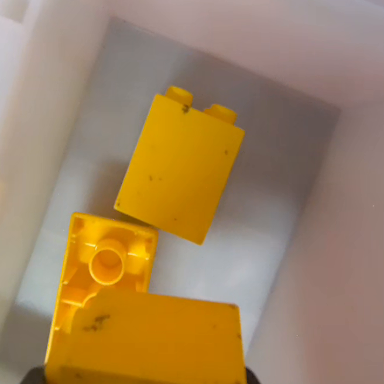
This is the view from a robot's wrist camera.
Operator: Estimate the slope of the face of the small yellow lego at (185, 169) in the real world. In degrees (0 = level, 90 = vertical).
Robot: 1°
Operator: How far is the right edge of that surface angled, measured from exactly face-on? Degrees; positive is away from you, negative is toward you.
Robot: 5
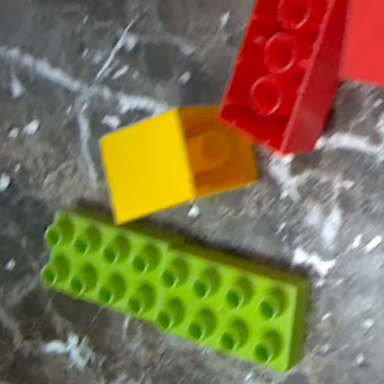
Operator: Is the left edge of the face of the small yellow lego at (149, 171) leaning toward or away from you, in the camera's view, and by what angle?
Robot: 50° away from me
